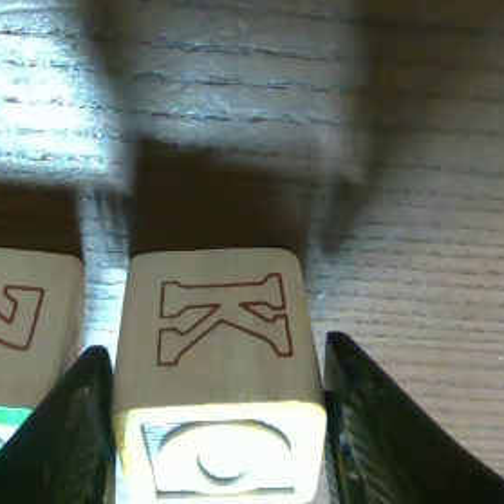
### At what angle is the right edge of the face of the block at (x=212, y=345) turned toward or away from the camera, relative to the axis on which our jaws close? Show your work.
Normal (right, down, forward): x=0.05, y=-0.68, z=-0.73
Line between the fingertips: x=1.00, y=0.00, z=0.08
Result: 0°.

